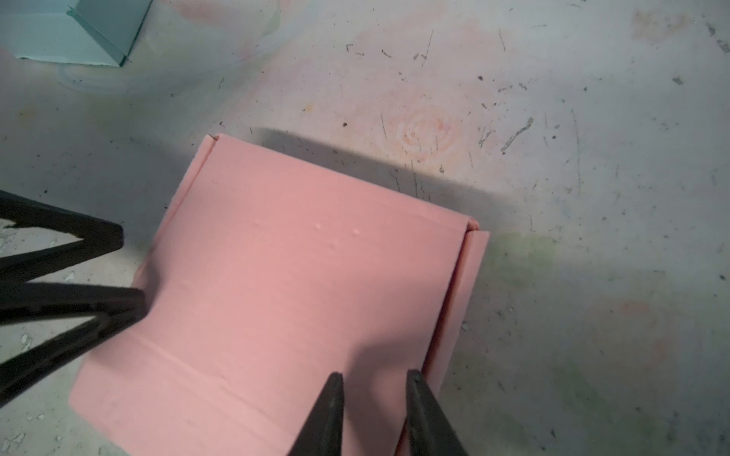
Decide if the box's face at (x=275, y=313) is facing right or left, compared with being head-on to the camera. left
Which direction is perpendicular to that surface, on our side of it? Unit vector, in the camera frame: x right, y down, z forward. [-0.18, -0.33, -0.93]
